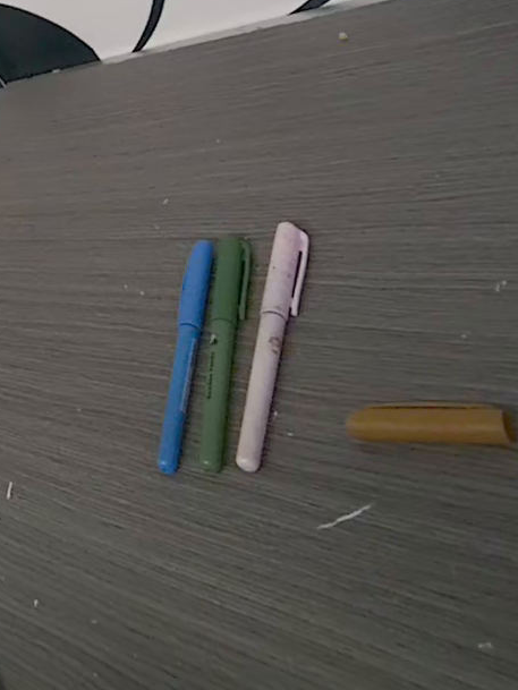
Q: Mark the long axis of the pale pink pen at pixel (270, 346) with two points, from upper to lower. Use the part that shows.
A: (295, 224) and (243, 471)
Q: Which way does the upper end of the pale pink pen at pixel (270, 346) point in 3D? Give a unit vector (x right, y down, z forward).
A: (0.23, -0.86, 0.47)
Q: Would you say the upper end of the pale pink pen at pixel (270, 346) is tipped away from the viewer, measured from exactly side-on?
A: yep
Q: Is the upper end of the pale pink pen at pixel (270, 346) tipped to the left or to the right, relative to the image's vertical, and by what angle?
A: right by 12 deg
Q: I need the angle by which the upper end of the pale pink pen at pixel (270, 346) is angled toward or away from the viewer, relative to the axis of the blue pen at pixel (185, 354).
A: toward by 2 deg
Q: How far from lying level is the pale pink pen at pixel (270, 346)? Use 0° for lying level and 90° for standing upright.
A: 1 deg
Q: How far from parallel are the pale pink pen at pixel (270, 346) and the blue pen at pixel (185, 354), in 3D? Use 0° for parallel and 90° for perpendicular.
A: 6 deg
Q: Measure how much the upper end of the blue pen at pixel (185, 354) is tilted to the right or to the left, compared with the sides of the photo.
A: right by 9 deg
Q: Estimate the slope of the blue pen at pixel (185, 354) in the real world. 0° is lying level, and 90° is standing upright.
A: 2 deg
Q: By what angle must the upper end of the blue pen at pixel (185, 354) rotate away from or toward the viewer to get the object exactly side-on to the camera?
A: turn it toward the viewer by 28 deg
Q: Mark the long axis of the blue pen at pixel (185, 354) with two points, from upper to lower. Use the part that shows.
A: (203, 240) and (166, 474)
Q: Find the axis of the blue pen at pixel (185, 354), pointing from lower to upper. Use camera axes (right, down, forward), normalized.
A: (0.13, -0.86, 0.49)
